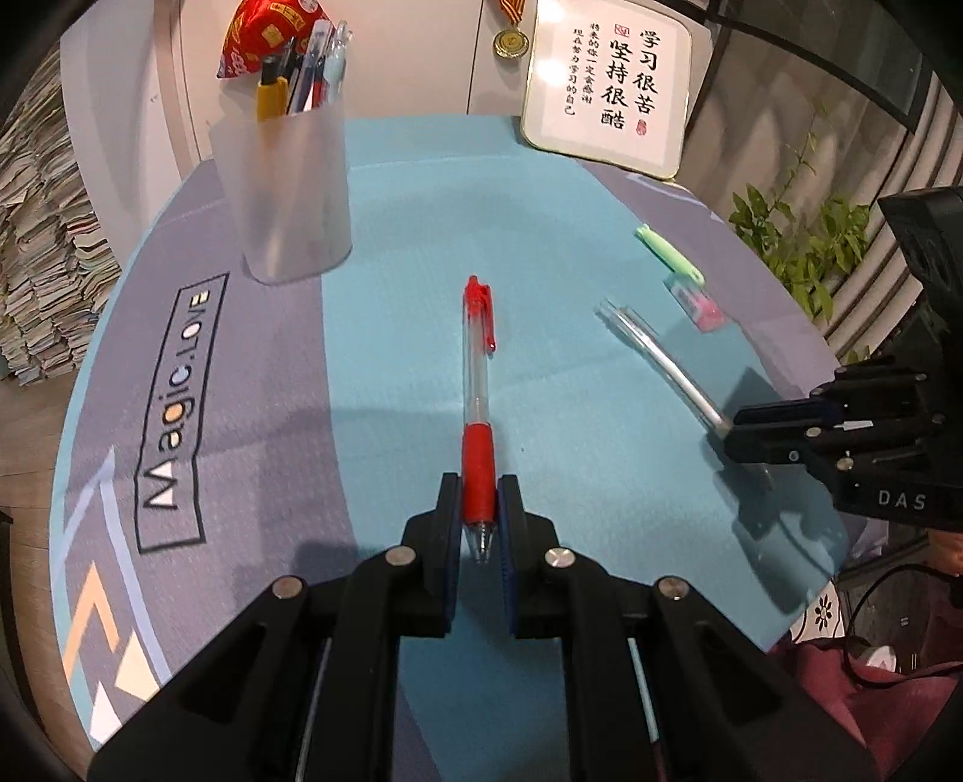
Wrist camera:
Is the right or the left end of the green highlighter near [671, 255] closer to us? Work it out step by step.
Ends: right [704, 284]; left [637, 228]
Axis, left to right (right, down, forward): x=0.45, y=0.74, z=-0.49
Result: Right.
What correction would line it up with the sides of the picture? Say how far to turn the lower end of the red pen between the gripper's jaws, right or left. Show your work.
Ends: lower [478, 562]; upper [477, 275]
Result: 0 degrees.
